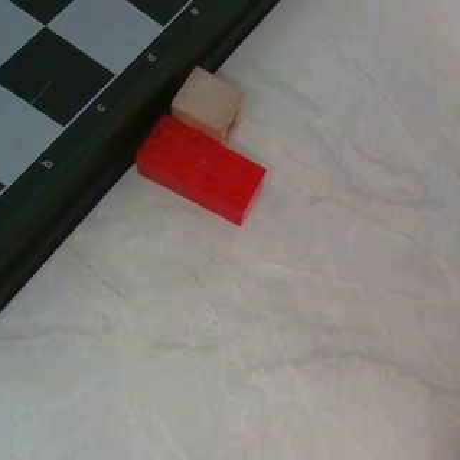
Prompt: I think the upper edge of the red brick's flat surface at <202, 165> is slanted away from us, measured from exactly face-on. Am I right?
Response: yes

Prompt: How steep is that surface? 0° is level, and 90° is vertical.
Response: 9°

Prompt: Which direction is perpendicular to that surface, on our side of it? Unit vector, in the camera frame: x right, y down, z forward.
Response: [0.05, -0.26, -0.96]

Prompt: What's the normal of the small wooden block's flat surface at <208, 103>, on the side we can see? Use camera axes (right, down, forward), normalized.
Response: [0.12, -0.34, -0.93]

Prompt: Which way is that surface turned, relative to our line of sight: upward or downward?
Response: up

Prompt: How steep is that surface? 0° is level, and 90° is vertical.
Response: 5°

